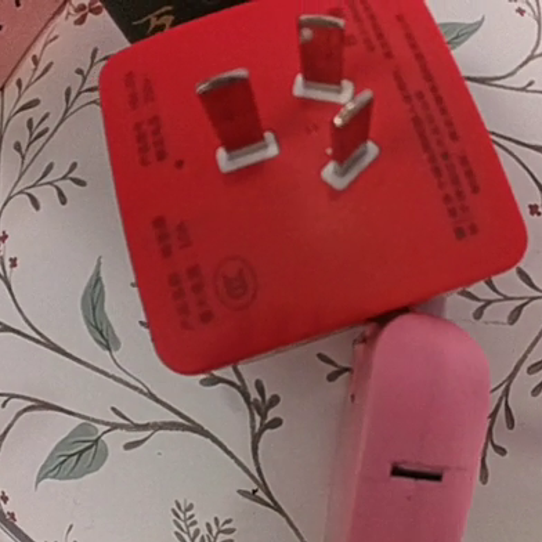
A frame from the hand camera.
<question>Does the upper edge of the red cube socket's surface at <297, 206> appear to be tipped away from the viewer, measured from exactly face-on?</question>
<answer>Yes</answer>
